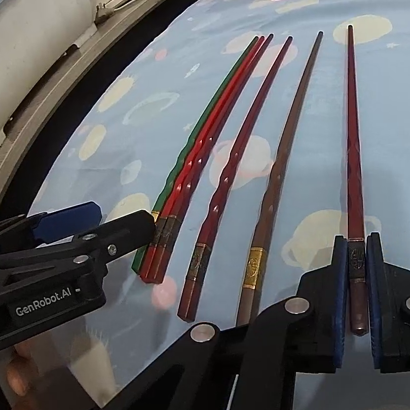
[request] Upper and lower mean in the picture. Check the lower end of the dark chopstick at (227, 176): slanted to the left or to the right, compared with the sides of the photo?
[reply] to the left
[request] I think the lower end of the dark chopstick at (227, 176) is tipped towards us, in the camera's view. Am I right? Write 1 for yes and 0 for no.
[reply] 1
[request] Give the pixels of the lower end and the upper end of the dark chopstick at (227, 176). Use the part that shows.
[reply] (185, 320) and (290, 37)
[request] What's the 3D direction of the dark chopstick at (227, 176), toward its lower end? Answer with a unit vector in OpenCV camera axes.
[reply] [-0.33, 0.85, -0.41]
